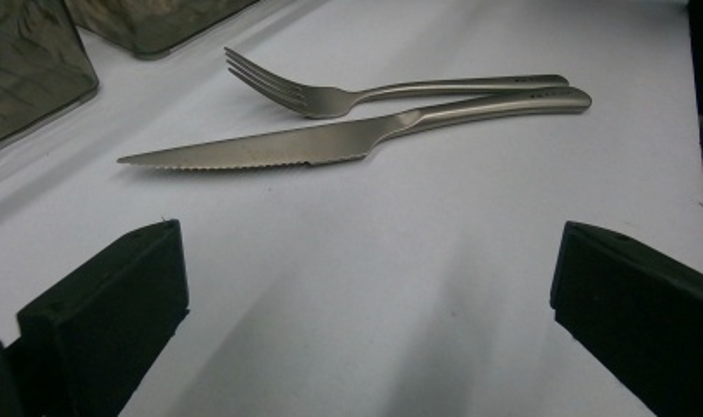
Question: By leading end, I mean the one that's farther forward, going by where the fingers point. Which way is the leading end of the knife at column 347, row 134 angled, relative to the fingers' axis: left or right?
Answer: right

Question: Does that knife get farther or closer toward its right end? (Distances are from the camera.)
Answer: farther

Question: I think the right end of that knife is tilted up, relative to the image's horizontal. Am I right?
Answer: yes

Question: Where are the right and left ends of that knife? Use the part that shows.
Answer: column 590, row 91 and column 122, row 175

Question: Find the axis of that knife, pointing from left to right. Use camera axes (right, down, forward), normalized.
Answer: (0.91, -0.22, 0.34)

